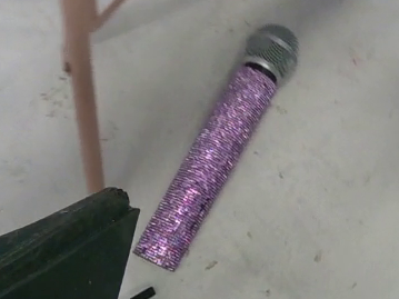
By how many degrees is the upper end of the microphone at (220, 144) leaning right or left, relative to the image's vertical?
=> right by 29°
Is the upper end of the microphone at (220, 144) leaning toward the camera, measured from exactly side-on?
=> no
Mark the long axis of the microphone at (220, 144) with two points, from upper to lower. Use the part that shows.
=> (285, 27) and (154, 264)
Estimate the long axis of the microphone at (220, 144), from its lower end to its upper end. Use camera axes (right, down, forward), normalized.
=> x=0.47, y=-0.85, z=0.25
